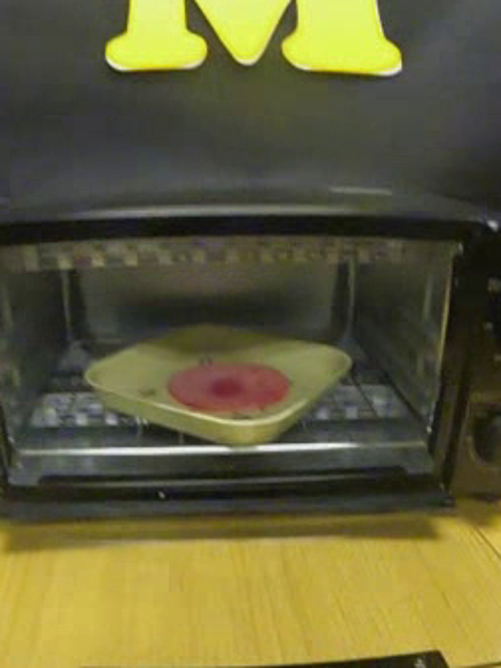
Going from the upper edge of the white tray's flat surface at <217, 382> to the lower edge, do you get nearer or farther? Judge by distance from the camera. nearer
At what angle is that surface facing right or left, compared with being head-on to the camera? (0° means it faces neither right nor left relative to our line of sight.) 0 deg
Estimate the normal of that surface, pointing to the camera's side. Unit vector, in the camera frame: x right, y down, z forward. [0.02, -0.91, -0.41]
